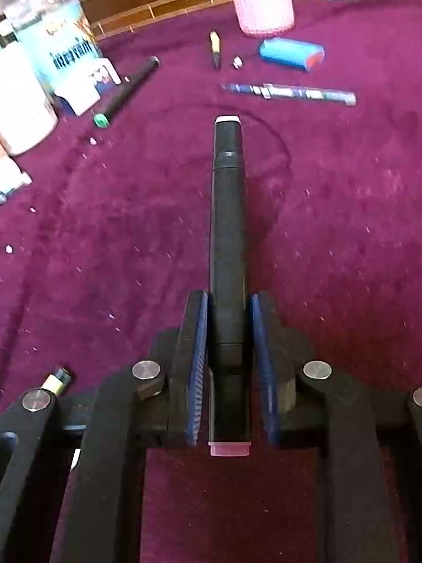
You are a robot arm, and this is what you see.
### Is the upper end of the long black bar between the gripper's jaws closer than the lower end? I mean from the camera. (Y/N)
N

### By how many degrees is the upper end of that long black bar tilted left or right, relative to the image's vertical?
0°

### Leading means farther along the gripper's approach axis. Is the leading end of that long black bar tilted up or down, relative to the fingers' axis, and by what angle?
up by 40°

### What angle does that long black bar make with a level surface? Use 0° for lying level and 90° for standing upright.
9°

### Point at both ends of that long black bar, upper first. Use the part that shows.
x=228, y=116 and x=229, y=454

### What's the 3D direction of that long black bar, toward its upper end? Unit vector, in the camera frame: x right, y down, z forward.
(0.02, -0.92, 0.40)

